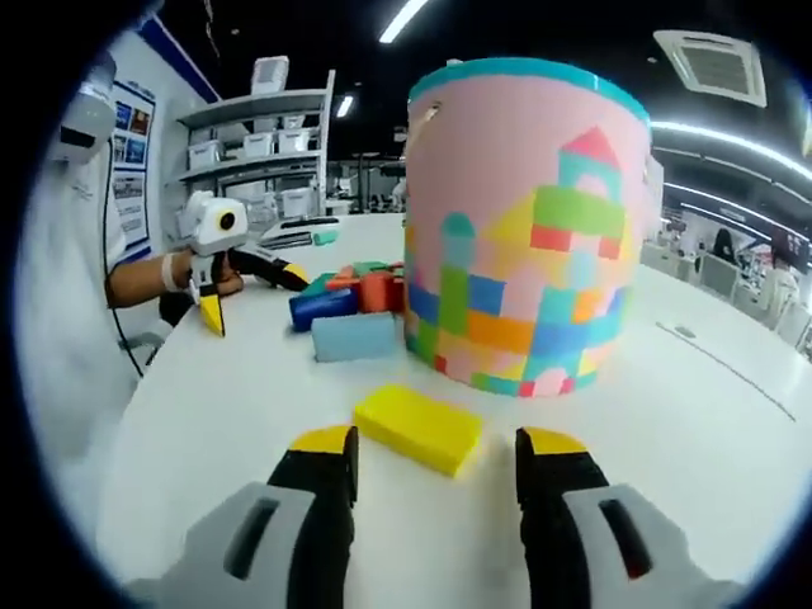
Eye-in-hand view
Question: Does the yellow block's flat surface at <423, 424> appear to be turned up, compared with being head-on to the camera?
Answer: yes

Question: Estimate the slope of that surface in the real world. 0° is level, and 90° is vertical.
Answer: 2°

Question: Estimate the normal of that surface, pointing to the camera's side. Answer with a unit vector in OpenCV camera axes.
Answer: [-0.02, -0.91, -0.42]

